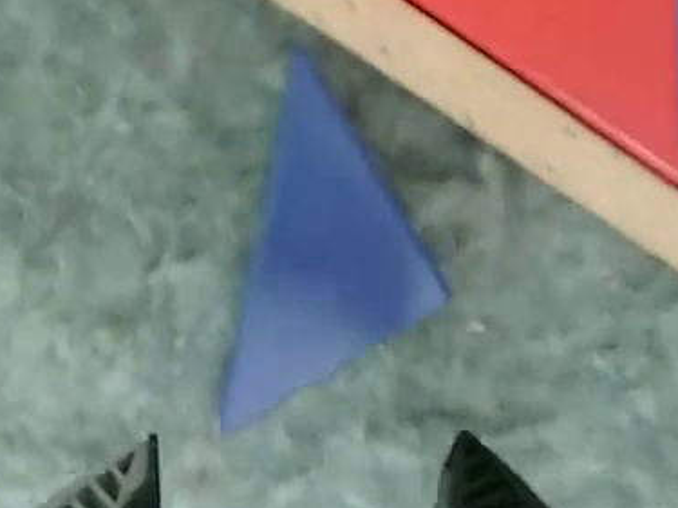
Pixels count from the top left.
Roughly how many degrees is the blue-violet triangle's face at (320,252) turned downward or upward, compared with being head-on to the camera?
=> Downward by 15°.
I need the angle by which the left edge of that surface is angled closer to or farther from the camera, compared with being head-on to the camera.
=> Farther from the camera by 1°.
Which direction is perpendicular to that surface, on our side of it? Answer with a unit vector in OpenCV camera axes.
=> x=0.00, y=0.26, z=-0.97
